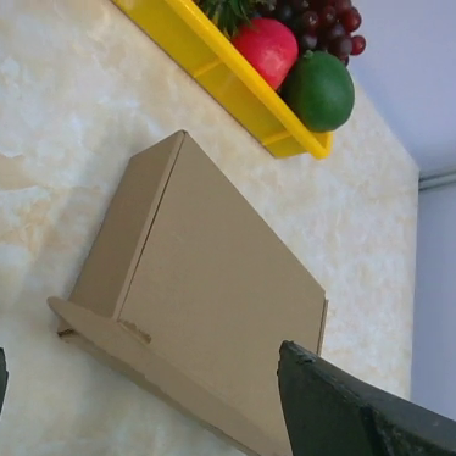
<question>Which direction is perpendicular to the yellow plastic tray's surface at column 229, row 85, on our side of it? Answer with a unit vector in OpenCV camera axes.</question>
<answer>x=-0.30, y=0.90, z=-0.33</answer>
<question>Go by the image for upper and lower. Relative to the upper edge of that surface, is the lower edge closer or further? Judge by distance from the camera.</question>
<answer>further</answer>
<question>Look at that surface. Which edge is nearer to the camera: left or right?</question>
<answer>the right edge</answer>
